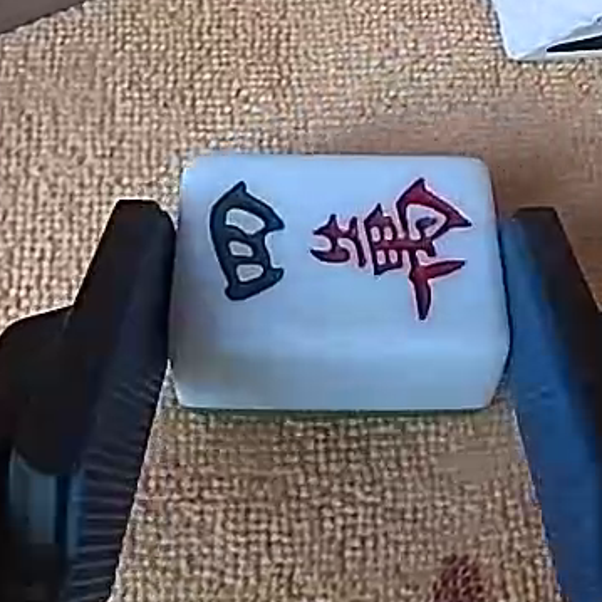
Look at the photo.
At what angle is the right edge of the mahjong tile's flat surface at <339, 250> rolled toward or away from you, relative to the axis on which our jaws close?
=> Away by 3°.
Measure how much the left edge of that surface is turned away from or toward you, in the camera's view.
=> Toward by 5°.
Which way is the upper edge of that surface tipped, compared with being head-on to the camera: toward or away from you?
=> Away.
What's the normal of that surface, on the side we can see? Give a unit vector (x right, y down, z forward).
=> (0.05, -0.38, -0.93)
